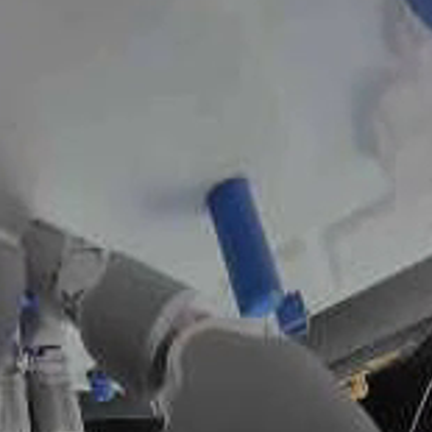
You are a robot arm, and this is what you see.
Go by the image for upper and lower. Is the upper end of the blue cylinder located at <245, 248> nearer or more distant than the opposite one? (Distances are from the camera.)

more distant

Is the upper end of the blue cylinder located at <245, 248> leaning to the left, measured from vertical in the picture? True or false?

true

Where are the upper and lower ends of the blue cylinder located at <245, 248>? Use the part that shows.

<222, 182> and <266, 314>

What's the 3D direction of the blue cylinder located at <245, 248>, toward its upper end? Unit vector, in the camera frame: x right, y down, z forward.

(-0.33, -0.80, 0.50)

